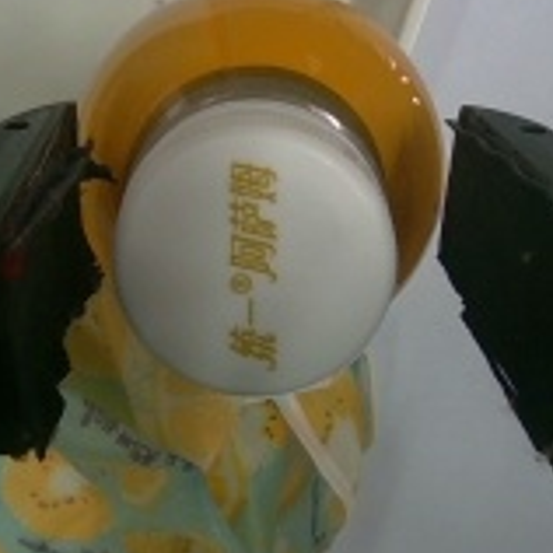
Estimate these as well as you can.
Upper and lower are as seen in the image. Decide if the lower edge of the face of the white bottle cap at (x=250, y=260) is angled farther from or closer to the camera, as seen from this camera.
farther
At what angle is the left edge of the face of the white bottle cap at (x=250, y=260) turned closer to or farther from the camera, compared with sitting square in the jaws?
farther by 5 degrees
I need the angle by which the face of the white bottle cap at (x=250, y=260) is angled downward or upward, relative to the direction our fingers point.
up by 3 degrees
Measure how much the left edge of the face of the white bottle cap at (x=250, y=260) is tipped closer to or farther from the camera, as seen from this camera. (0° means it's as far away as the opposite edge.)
farther by 2 degrees
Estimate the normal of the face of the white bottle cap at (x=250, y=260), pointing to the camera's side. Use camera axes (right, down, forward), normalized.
x=0.00, y=0.42, z=-0.91
